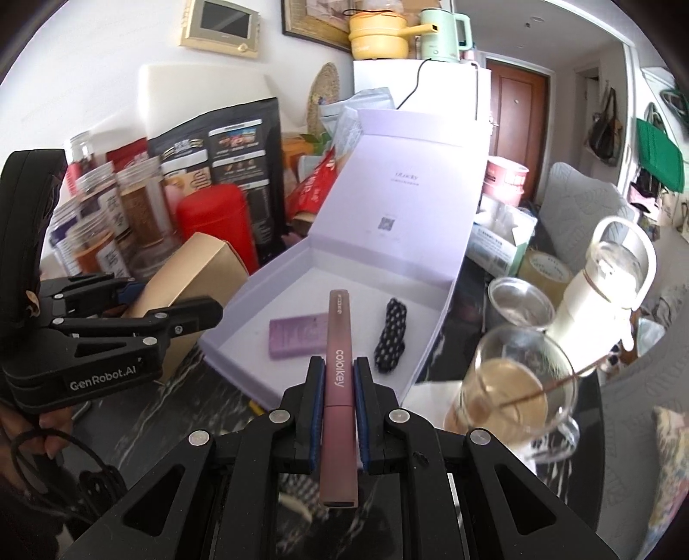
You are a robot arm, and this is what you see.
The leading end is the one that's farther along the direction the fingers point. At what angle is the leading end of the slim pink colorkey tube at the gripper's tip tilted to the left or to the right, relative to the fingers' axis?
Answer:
0°.
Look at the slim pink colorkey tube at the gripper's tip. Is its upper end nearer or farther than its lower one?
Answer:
Farther.
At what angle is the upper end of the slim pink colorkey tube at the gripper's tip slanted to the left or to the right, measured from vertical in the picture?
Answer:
0°.
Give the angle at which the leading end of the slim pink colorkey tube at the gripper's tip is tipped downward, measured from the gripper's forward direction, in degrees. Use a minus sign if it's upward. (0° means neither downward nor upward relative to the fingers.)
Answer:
-15
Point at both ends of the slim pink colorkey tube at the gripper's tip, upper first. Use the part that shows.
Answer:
(339,289) and (339,508)
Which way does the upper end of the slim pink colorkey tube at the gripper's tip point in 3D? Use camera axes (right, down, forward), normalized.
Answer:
x=-0.02, y=-0.45, z=0.89
